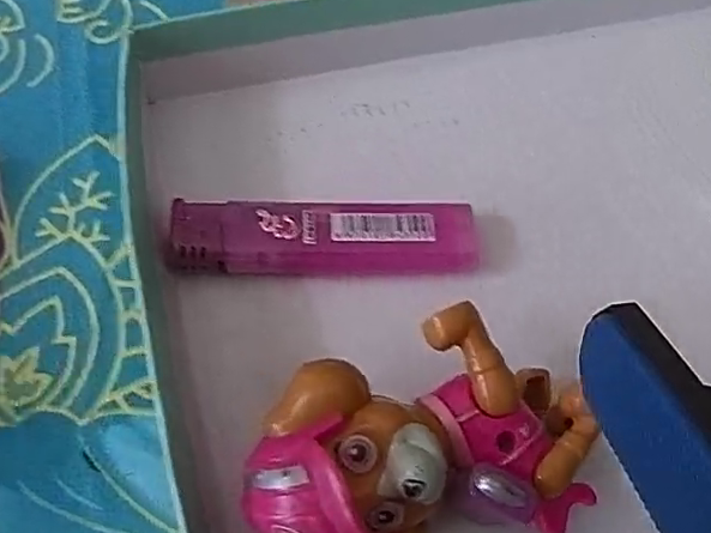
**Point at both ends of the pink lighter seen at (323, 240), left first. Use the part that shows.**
(169, 234) and (477, 242)

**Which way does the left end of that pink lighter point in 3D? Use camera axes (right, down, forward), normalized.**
[-1.00, -0.02, -0.10]

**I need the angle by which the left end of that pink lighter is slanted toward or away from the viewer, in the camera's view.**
3 degrees toward

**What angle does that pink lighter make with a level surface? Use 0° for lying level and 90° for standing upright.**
0 degrees

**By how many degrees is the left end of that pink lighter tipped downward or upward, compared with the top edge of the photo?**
1 degree up

